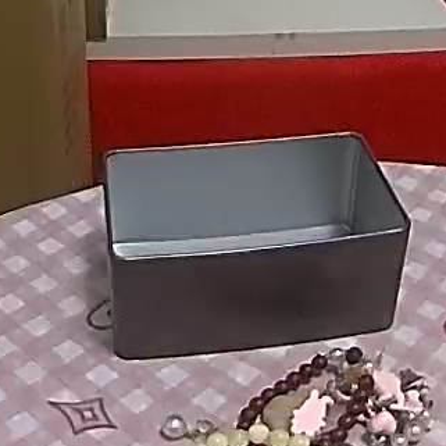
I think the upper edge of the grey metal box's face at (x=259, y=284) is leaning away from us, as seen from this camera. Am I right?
no
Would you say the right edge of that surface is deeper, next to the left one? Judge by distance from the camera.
yes
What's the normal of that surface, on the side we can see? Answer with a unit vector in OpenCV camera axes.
x=0.16, y=0.60, z=-0.79
